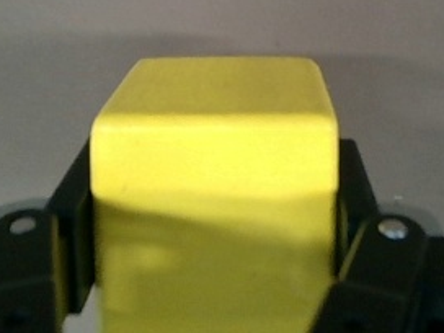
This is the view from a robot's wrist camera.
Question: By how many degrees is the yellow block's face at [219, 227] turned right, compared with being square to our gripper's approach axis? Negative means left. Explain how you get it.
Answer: Normal (right, down, forward): (-0.05, 0.40, -0.91)
Fingers: (0.06, -0.44, 0.90)
Result: 0

